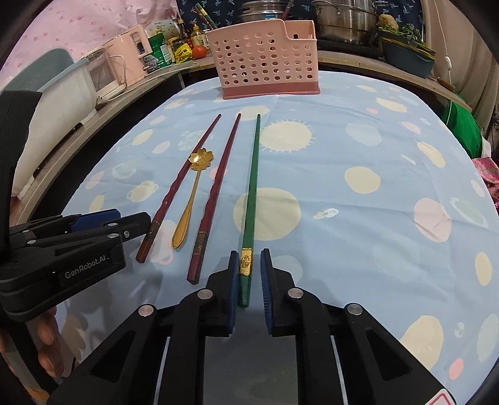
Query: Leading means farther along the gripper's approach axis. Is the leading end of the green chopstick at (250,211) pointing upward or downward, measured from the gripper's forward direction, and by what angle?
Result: 38 degrees up.
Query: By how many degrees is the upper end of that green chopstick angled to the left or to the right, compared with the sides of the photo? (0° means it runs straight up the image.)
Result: 5 degrees right.
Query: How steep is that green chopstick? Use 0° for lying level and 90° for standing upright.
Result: 1 degree.
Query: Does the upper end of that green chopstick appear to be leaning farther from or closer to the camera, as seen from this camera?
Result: Farther.
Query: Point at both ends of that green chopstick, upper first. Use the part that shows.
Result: (259,114) and (242,307)
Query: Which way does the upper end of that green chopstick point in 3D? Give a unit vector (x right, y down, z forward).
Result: (0.07, -0.77, 0.63)
